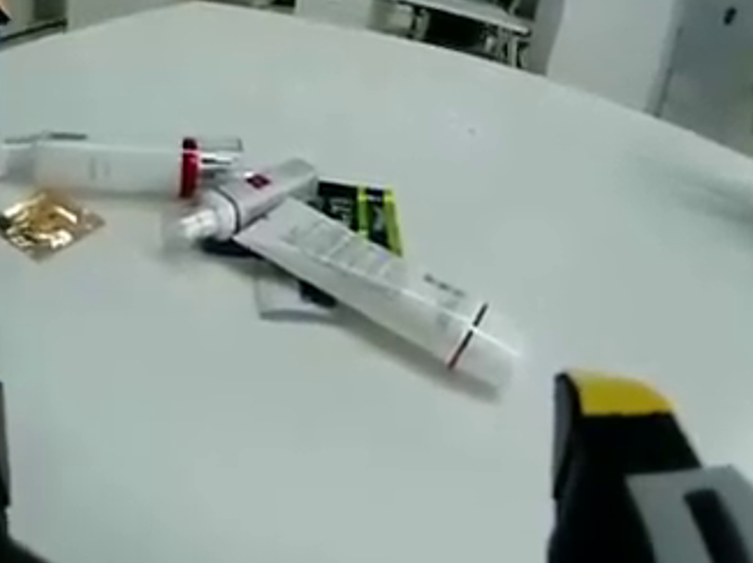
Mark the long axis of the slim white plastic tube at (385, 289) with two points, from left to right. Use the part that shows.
(250, 213) and (520, 361)

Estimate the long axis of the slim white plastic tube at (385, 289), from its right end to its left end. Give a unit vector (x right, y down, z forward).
(-0.84, -0.47, 0.27)

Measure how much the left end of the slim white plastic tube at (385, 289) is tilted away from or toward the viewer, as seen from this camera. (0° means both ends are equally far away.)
away by 16 degrees

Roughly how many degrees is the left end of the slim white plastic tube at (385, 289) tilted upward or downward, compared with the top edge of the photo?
up by 29 degrees

